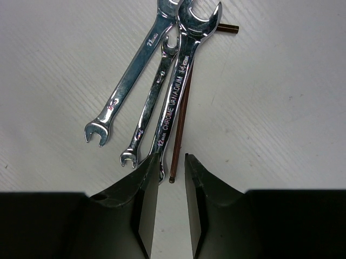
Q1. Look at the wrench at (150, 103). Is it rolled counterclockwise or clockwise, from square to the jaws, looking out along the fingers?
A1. CW.

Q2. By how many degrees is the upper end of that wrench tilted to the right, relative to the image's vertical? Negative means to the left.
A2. 21

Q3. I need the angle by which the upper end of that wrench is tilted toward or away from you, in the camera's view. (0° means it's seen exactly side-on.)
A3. Toward by 12°.

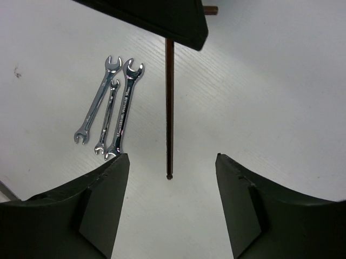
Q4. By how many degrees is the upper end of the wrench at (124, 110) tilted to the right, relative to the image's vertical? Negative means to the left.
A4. 13

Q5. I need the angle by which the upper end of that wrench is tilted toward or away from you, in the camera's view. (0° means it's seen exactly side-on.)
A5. Away by 4°.

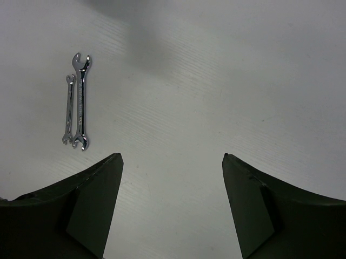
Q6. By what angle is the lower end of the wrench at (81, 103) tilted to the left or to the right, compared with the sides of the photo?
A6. 0°.

